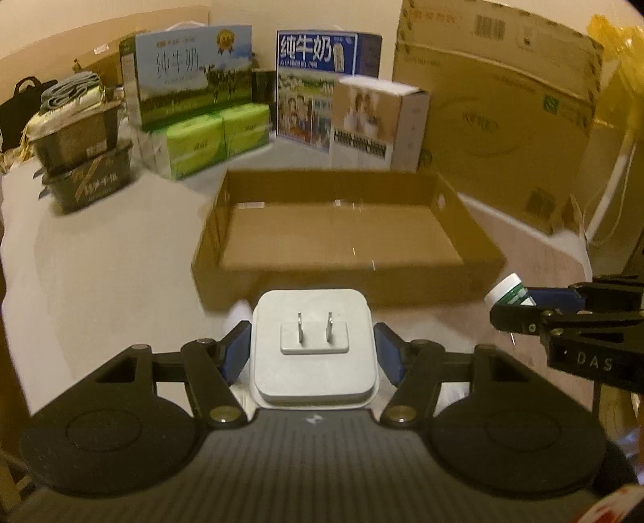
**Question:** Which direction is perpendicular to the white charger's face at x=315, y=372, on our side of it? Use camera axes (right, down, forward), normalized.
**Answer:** x=0.03, y=-0.72, z=-0.69

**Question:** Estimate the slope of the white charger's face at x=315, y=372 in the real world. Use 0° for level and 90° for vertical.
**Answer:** 3 degrees

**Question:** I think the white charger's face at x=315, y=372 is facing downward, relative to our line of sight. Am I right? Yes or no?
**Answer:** No

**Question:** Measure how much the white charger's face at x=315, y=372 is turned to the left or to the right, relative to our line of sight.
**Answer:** 1 degree to the right

